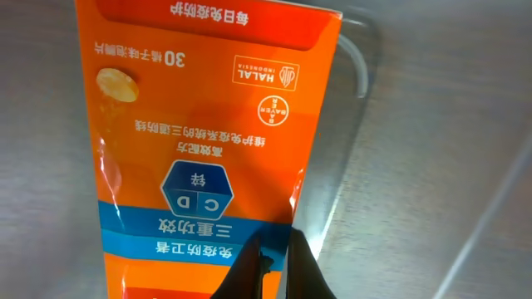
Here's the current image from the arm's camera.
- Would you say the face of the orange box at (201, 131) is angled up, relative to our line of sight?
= no
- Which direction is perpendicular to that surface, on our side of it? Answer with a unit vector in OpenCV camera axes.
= (0.04, 0.32, -0.95)
